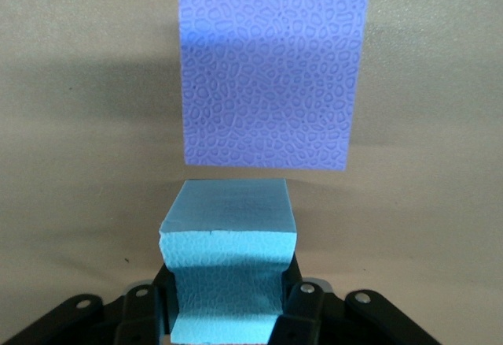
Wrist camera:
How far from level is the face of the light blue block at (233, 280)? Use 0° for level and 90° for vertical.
4°
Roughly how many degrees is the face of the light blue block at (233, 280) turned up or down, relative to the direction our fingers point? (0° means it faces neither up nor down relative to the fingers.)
Down by 10°
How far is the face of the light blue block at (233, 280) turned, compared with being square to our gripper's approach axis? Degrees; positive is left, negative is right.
0
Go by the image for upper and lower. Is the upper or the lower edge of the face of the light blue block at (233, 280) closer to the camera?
Upper
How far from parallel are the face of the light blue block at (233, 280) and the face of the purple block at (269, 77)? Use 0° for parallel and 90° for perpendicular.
3°
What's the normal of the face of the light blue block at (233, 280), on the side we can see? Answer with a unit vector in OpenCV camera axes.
x=0.01, y=0.33, z=-0.94
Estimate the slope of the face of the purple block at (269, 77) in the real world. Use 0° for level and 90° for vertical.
1°
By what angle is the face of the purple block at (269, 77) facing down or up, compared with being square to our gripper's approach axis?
Down by 11°
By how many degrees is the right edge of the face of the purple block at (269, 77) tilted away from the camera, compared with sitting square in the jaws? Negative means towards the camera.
-2
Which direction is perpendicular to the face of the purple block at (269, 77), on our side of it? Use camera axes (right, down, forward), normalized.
x=-0.03, y=0.35, z=-0.94
